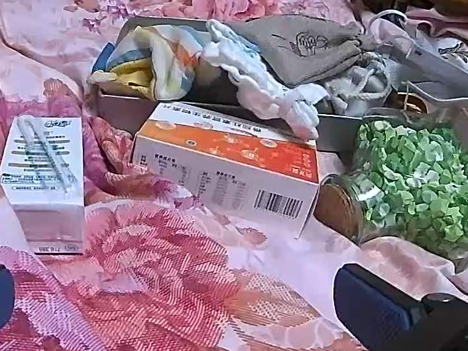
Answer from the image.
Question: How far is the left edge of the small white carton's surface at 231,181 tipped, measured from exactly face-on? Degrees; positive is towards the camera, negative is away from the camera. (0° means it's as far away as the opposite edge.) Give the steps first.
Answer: Normal (right, down, forward): [-0.06, 0.35, -0.94]
Result: -4

